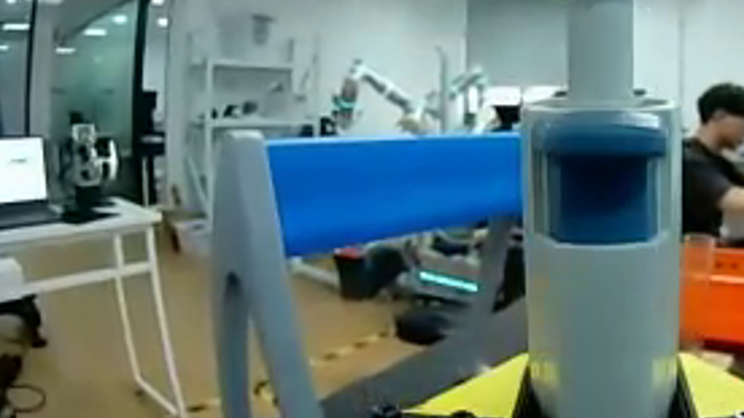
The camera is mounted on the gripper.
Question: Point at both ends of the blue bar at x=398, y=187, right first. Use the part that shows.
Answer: x=523, y=170 and x=273, y=203

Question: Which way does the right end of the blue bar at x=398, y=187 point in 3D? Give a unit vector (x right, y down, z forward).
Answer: [0.78, -0.13, 0.61]

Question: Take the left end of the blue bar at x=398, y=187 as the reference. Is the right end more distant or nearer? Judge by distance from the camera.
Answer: more distant

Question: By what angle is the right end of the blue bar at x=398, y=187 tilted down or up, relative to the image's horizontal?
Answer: 7° up

